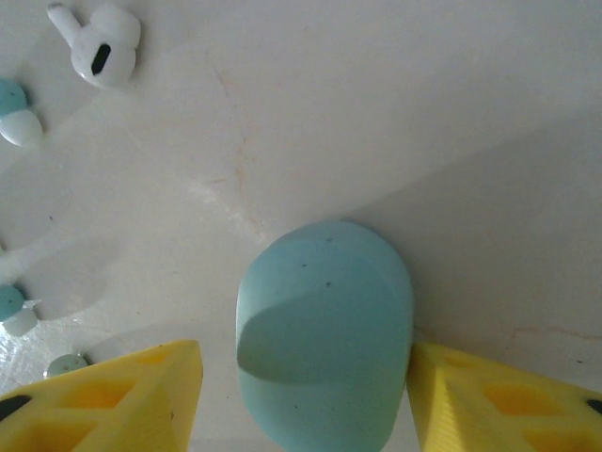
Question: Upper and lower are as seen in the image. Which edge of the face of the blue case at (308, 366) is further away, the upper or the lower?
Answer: lower

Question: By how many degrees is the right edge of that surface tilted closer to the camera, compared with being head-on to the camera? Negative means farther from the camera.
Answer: 14

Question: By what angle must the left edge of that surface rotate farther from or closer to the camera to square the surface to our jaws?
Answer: turn it 13 deg closer to the camera

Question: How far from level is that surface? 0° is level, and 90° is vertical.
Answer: 11 deg

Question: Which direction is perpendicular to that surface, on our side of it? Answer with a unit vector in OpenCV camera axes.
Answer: [-0.23, 0.13, -0.96]

